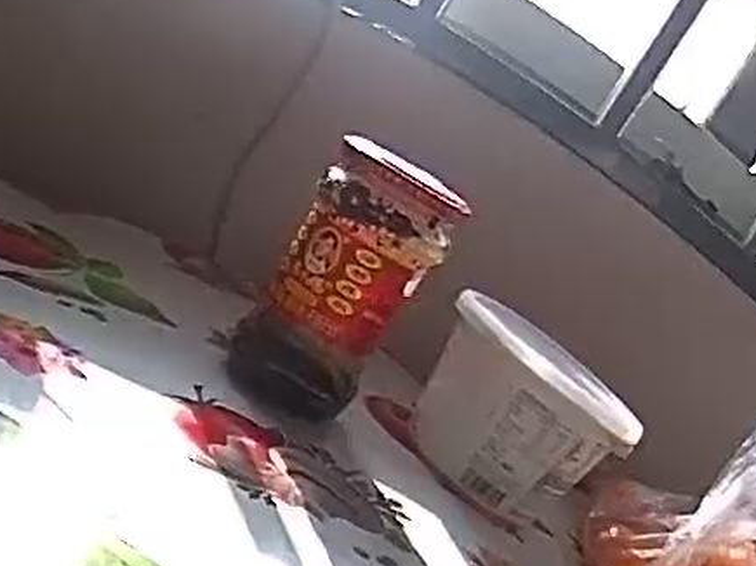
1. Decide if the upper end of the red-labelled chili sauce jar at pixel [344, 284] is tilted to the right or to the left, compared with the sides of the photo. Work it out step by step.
Ends: upper [411, 163]; lower [276, 406]
Result: Right
